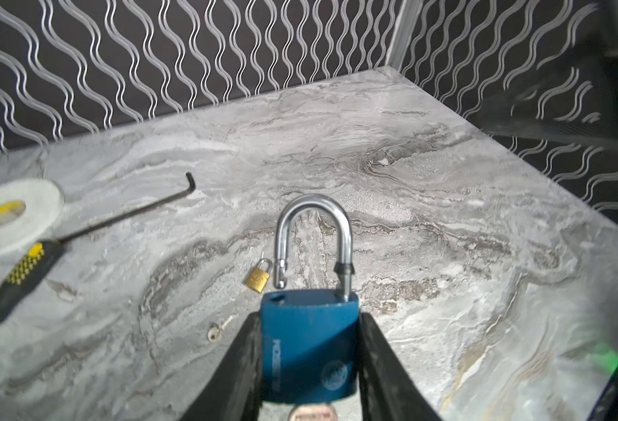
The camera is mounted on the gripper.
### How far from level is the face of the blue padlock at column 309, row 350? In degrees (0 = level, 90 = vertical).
35 degrees

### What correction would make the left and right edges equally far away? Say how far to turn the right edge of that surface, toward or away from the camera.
Turn it 3 degrees toward the camera

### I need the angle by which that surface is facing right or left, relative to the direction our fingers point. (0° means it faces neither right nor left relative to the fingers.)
3 degrees right

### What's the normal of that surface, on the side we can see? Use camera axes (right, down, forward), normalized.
(0.04, -0.01, -1.00)

